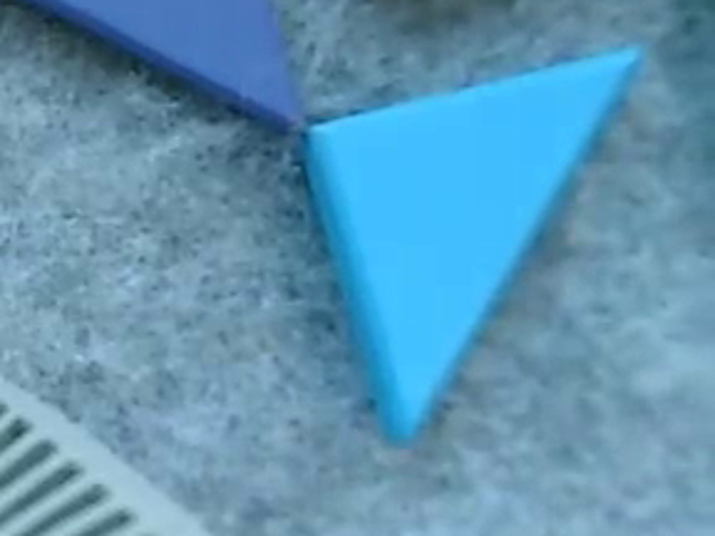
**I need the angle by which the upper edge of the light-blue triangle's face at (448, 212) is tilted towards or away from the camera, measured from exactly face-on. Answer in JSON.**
{"direction": "away", "degrees": 3}

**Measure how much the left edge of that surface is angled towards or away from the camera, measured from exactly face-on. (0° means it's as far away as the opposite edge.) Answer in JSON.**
{"direction": "towards", "degrees": 16}

